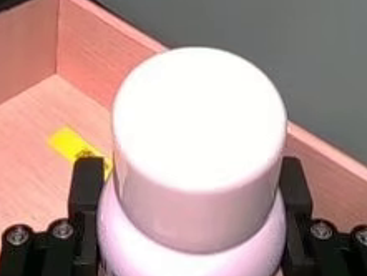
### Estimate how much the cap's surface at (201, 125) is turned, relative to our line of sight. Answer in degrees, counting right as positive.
2

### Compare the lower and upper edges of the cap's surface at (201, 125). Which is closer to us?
lower

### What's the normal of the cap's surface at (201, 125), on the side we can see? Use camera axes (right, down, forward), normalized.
[0.01, -0.60, -0.80]

